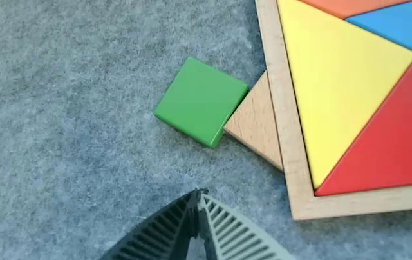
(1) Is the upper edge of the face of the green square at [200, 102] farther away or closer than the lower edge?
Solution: farther away
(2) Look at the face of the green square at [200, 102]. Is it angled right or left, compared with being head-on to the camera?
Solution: left
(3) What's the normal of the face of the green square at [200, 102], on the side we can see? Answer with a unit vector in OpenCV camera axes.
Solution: x=-0.23, y=-0.24, z=-0.94
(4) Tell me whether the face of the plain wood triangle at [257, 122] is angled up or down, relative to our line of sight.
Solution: up
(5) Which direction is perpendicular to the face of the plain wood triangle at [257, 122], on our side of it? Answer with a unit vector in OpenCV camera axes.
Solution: x=-0.21, y=-0.25, z=-0.95
